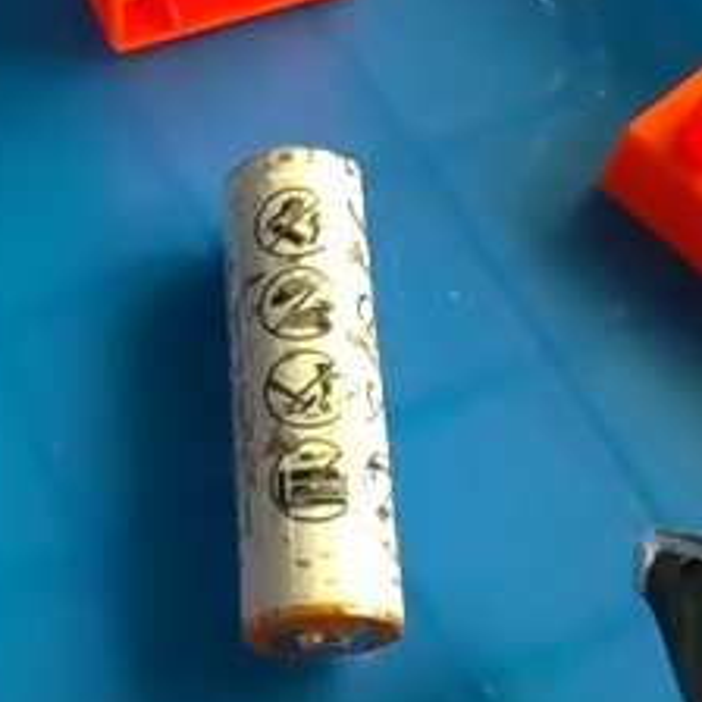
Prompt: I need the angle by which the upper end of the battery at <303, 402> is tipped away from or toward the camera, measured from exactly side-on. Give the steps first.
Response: Ends: upper <285, 148>; lower <321, 652>
Axis, lower to upper (right, down, forward): (-0.09, -0.87, 0.48)
Result: 28° away

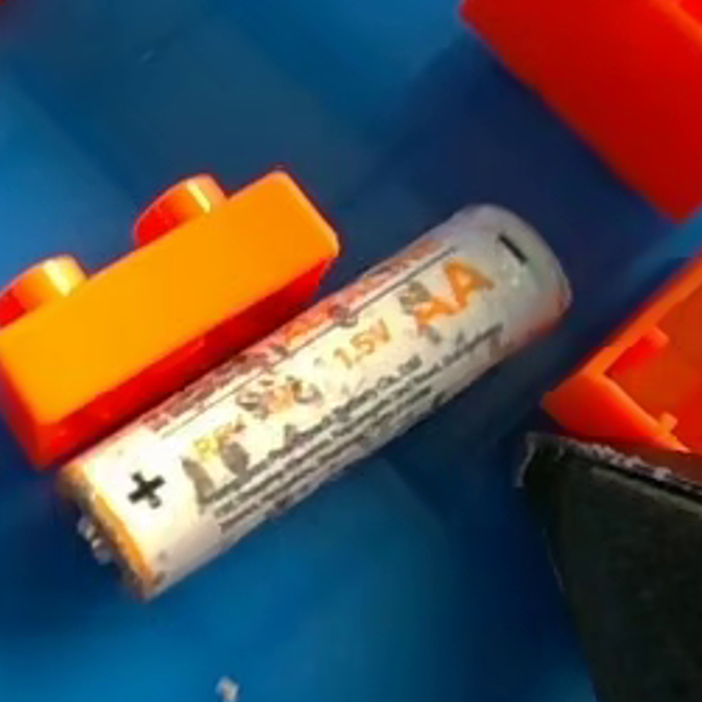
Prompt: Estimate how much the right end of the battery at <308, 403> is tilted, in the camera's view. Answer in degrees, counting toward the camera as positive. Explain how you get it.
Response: Ends: right <544, 242>; left <93, 549>
Axis, left to right (right, down, forward): (0.72, -0.50, 0.48)
Result: -27

